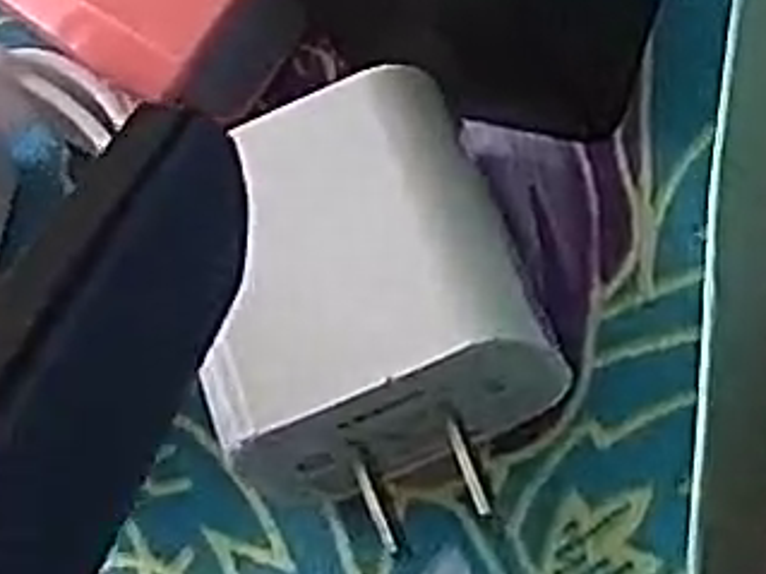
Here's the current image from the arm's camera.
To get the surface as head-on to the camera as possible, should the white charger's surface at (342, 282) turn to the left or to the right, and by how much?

turn it right by 24 degrees

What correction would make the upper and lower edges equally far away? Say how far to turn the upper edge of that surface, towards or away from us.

turn it towards us by 24 degrees

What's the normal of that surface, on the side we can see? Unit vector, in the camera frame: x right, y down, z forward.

(-0.35, -0.37, -0.86)

